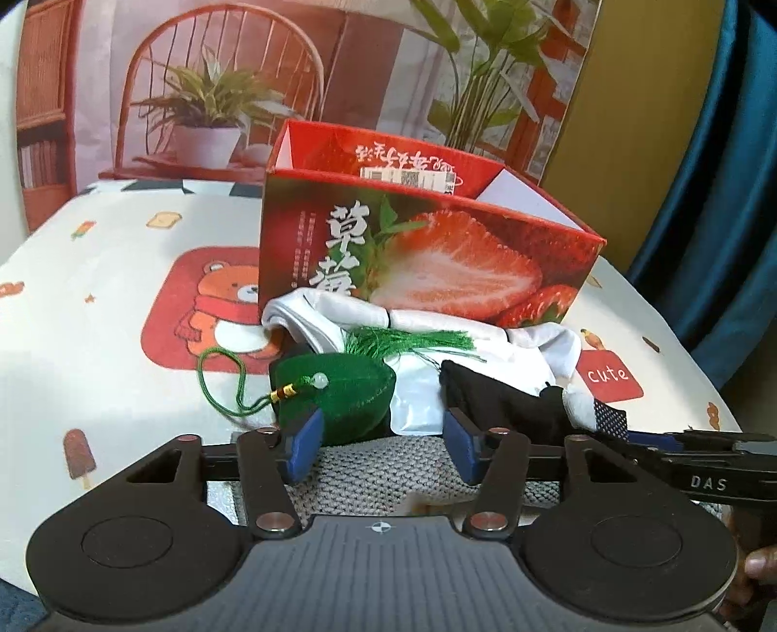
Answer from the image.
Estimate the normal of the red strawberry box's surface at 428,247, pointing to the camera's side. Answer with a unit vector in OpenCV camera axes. [0.18, 0.63, -0.76]
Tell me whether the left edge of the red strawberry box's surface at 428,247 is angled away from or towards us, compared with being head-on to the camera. towards us
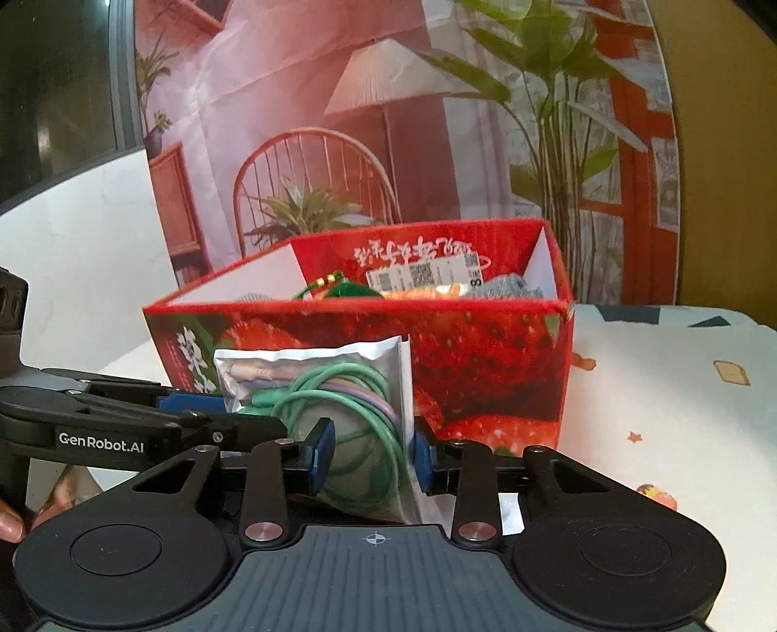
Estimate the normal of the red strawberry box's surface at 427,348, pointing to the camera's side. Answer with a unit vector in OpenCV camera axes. [-0.37, 0.40, -0.84]
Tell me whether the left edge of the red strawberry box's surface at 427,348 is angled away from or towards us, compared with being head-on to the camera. away from us
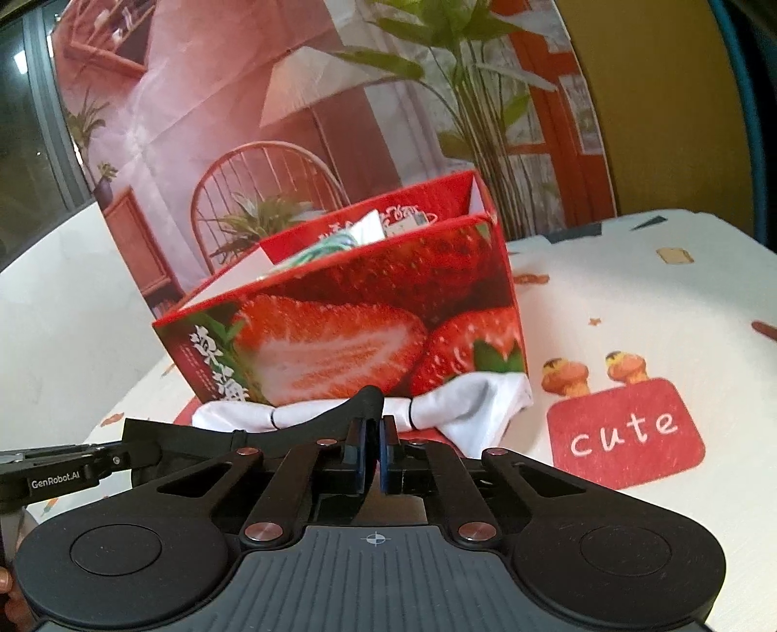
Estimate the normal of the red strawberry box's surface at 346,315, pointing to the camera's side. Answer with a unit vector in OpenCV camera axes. [-0.20, 0.48, -0.85]
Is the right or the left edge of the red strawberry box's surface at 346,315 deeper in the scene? the left edge
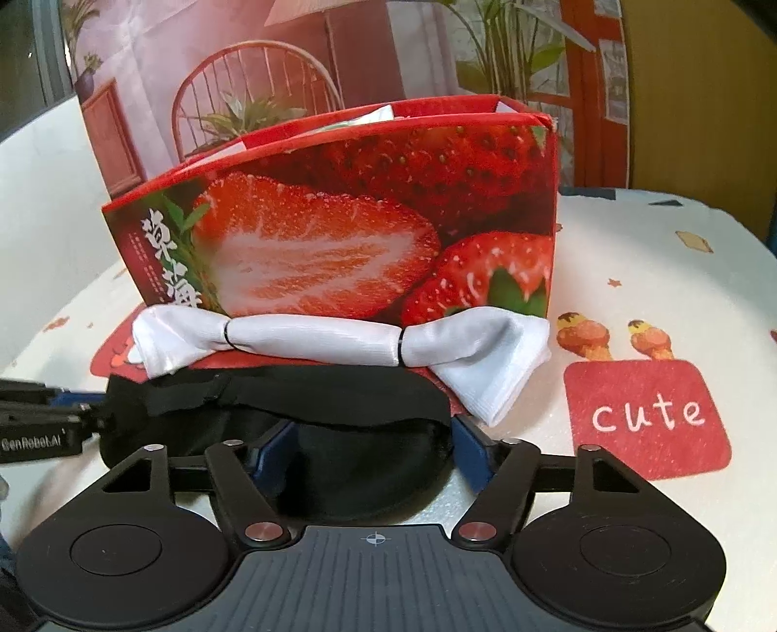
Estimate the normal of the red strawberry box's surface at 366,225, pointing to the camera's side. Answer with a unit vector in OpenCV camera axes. [-0.20, 0.60, -0.77]
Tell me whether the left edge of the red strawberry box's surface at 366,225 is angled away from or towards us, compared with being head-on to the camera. away from us
